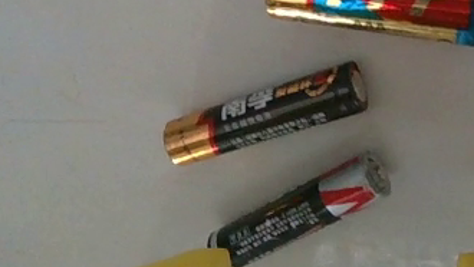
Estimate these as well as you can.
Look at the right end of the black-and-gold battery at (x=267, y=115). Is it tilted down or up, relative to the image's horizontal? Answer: up
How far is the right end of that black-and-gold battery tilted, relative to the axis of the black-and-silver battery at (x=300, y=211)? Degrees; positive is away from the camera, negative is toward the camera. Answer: 1
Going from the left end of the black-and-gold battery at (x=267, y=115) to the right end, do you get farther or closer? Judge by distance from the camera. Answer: closer
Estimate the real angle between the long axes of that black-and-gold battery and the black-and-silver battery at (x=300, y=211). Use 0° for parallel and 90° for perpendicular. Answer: 13°
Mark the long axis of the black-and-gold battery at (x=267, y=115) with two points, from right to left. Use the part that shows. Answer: (x=365, y=84) and (x=164, y=147)
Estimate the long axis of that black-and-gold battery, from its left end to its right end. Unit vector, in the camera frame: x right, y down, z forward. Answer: x=0.84, y=-0.25, z=-0.48
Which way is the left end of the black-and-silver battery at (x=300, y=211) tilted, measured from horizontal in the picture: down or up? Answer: down
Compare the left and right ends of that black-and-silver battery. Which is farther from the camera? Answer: left
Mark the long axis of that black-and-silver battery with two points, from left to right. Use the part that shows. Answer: (x=212, y=257) and (x=383, y=167)
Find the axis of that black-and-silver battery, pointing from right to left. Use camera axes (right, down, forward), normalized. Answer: x=-0.74, y=0.45, z=0.50
